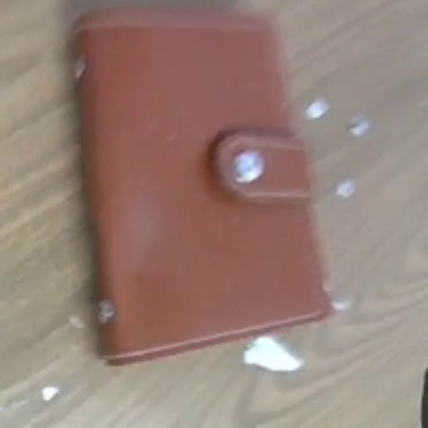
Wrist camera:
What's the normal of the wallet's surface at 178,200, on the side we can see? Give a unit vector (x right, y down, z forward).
x=0.54, y=-0.11, z=-0.83
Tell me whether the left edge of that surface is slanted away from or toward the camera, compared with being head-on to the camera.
Toward
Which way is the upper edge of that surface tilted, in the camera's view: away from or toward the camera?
Away
